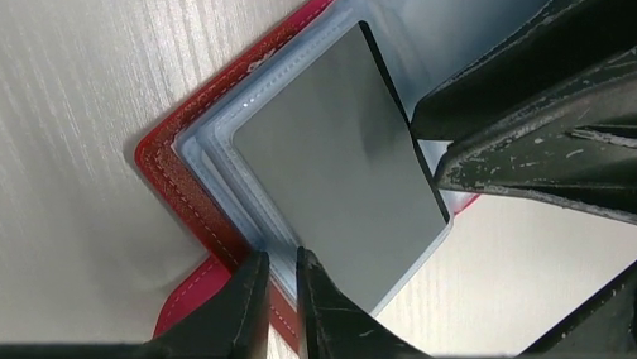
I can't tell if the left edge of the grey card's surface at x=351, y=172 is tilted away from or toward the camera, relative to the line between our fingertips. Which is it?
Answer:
toward the camera
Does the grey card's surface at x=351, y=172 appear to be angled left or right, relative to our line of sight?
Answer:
right
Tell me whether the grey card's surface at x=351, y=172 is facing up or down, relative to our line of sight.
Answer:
down
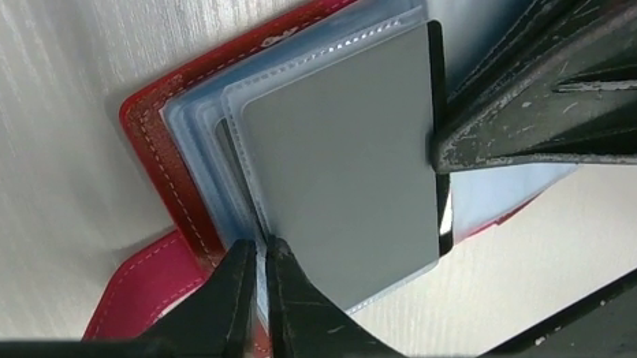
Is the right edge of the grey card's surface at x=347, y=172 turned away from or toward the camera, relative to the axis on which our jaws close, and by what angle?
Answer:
25 deg away from the camera
